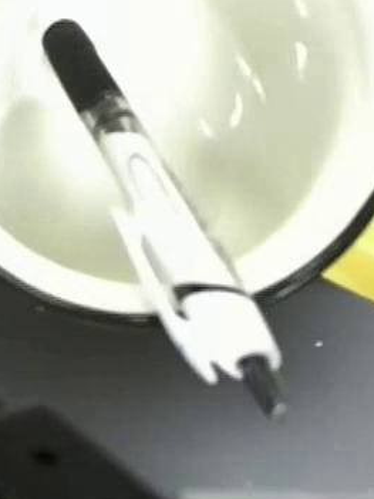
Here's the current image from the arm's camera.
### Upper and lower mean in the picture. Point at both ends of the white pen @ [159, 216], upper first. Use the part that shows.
[58, 20] and [266, 422]

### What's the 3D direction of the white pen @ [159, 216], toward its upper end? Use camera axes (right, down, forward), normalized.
[-0.32, -0.61, 0.72]

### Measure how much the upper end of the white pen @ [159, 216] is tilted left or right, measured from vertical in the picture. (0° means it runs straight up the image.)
27° left

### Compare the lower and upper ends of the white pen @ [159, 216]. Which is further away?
the upper end

